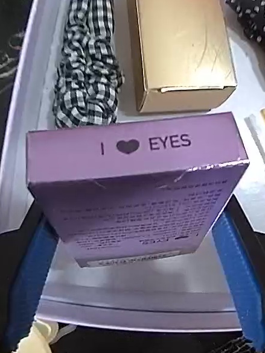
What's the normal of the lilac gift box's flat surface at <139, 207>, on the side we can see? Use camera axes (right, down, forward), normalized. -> (0.09, 0.88, -0.47)
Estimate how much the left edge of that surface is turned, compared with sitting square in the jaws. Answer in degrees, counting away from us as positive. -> -5
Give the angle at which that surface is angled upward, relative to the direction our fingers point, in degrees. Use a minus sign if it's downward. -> -35
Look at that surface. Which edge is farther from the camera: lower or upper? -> Lower
